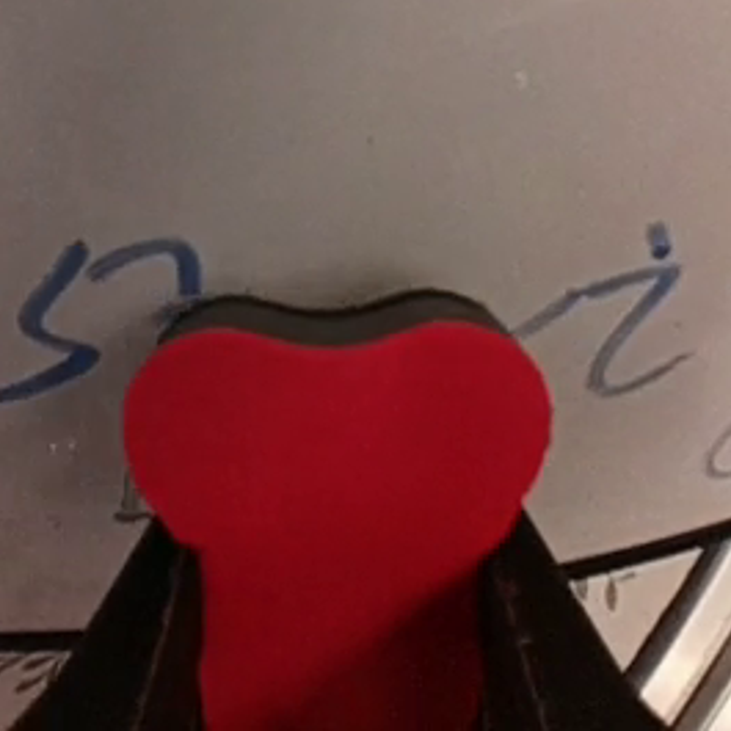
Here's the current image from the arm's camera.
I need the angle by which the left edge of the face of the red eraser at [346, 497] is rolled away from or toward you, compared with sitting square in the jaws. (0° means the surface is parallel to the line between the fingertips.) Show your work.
Normal (right, down, forward): [0.07, 0.31, -0.95]
Line between the fingertips: [1.00, -0.01, 0.02]
Result: toward me by 3°
